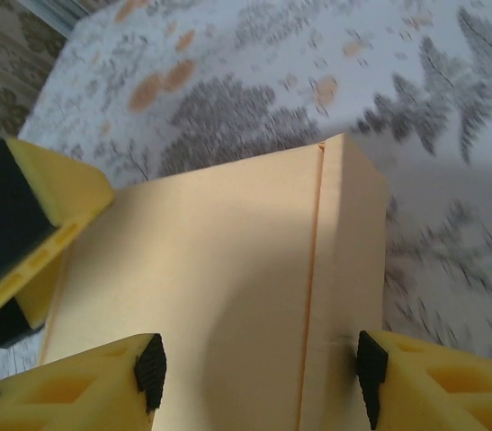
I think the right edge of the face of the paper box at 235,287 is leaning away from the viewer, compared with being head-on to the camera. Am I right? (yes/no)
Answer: No
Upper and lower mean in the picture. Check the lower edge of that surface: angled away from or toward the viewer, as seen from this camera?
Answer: Toward
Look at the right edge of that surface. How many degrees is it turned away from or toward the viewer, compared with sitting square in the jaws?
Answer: Toward by 33 degrees
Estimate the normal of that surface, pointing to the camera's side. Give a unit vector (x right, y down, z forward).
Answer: [-0.57, -0.29, -0.77]
